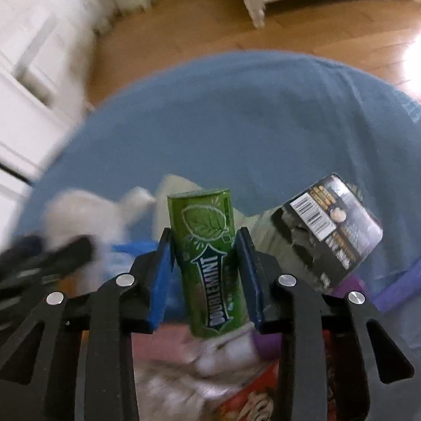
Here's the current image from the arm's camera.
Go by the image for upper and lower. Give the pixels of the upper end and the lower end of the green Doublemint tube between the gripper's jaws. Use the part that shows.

[198, 190] and [219, 337]

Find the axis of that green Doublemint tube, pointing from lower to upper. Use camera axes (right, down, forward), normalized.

x=-0.12, y=-0.96, z=-0.23

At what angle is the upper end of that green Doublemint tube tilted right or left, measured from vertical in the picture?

left by 8 deg

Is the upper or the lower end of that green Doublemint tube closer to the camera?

the upper end

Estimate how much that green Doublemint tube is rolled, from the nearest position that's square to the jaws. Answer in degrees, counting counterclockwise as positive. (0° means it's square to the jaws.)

8

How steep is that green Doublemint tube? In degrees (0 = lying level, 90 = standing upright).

29 deg

